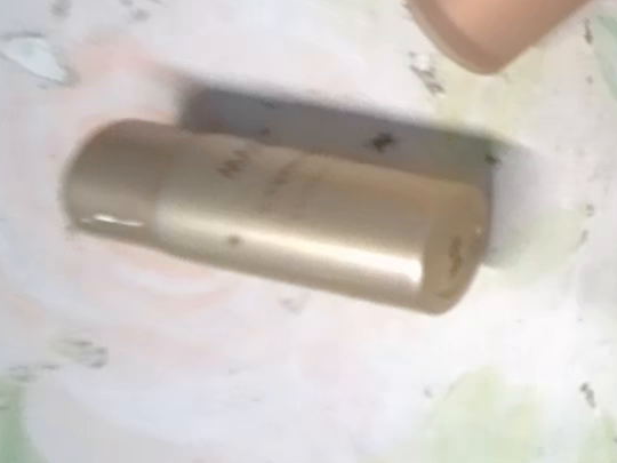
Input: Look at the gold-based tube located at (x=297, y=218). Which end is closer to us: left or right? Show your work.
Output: Ends: right (x=481, y=258); left (x=68, y=168)
Axis, left to right (right, down, forward): [0.81, 0.24, -0.54]
Result: the right end
